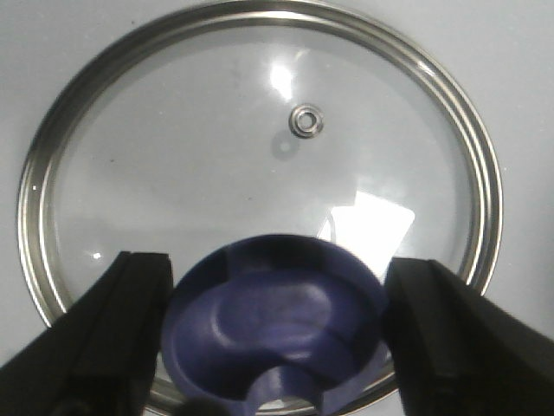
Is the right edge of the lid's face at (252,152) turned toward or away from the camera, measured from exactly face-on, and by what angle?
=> away by 1 degree
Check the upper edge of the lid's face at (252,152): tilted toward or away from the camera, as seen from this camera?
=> toward
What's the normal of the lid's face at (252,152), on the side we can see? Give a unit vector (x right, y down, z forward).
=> [0.07, 0.38, -0.92]
